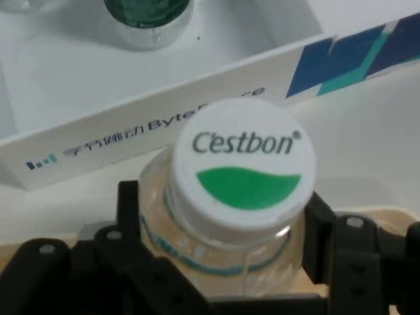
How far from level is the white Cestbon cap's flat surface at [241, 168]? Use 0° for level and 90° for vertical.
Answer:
6 degrees.
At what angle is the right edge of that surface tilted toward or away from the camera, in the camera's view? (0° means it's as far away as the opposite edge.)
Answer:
Away by 8 degrees.
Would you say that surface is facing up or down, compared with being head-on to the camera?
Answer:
Up.
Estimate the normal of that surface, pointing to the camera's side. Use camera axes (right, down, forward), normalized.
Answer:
[0.07, -0.43, -0.90]
